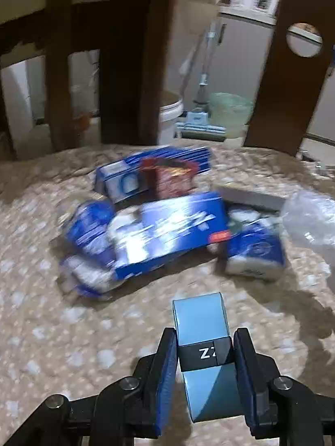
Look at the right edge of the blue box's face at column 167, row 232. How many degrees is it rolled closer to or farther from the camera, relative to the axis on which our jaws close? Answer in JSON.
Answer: {"direction": "farther", "degrees": 20}
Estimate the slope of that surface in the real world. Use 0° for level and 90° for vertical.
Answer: 25 degrees
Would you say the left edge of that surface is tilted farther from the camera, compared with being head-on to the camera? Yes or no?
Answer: no
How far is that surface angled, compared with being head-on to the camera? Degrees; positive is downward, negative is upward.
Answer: -20
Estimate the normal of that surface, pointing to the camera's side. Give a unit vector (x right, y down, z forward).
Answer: x=0.22, y=-0.37, z=-0.90
